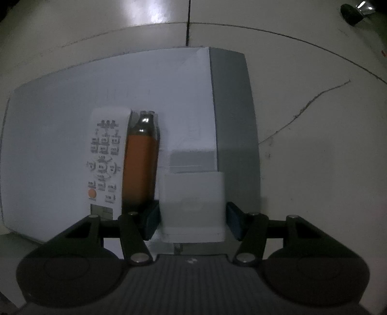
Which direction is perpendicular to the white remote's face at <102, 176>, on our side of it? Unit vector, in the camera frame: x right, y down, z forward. (-0.04, -0.04, -1.00)
